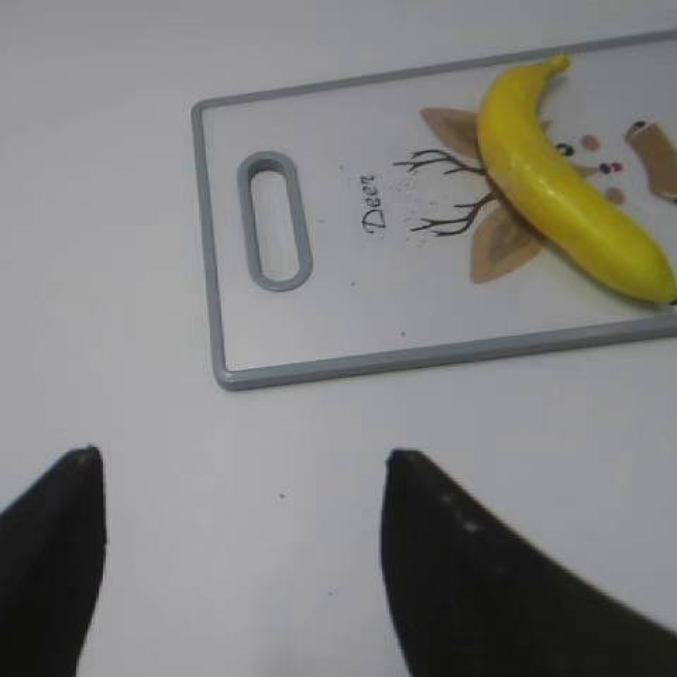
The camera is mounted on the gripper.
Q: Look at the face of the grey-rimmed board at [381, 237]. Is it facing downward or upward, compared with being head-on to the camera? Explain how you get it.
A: Normal (right, down, forward): (0.04, -0.45, -0.89)
Result: Up
